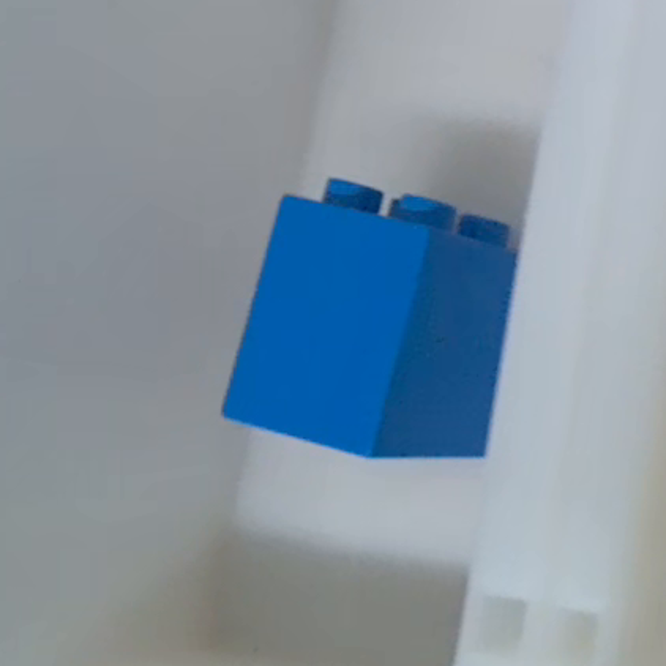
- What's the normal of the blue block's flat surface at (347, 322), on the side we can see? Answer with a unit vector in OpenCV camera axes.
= (-0.61, -0.12, -0.79)
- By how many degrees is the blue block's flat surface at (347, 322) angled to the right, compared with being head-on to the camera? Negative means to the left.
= -37
